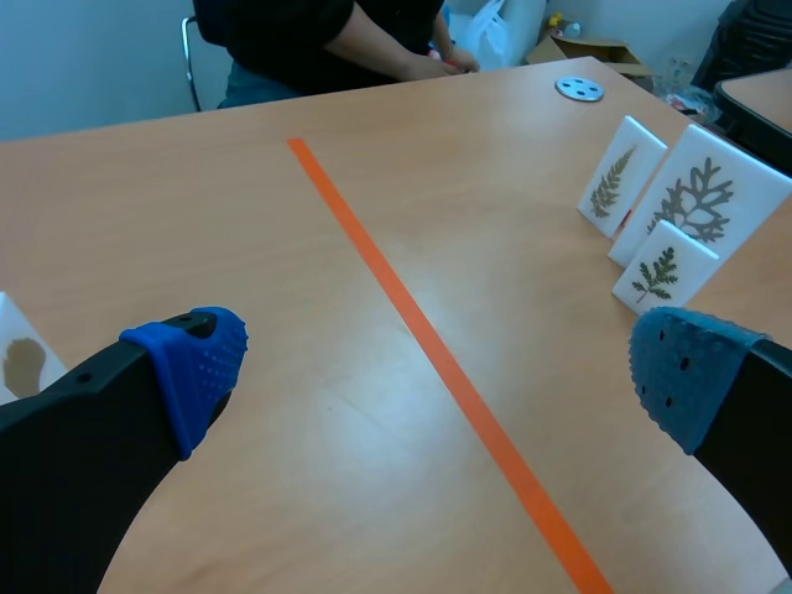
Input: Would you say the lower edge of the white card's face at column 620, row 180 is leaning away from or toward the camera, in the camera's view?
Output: away from the camera
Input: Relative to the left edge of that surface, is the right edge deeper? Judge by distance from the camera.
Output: no
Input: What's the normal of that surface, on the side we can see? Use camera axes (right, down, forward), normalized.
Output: [-0.86, 0.27, -0.44]
